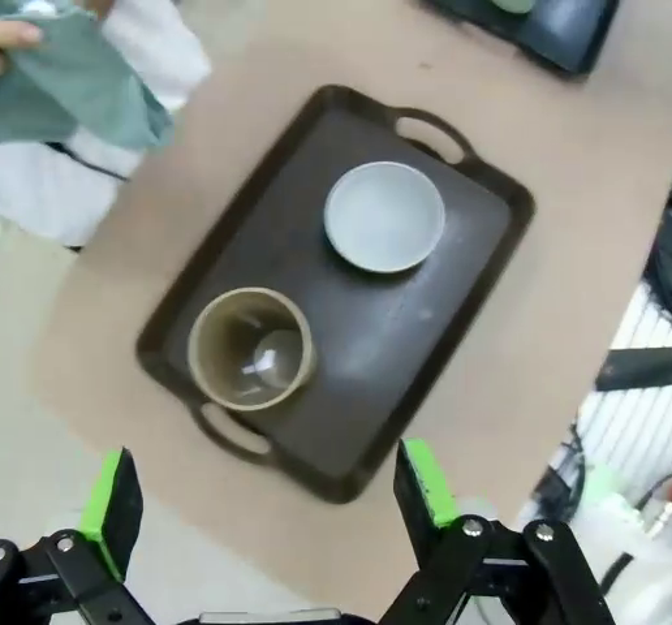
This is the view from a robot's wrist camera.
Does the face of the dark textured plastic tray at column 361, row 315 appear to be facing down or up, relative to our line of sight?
Up.
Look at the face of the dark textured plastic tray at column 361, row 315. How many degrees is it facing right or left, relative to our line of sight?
0 deg.
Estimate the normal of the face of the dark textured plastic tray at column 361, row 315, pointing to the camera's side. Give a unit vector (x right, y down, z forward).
(-0.05, -0.15, -0.99)
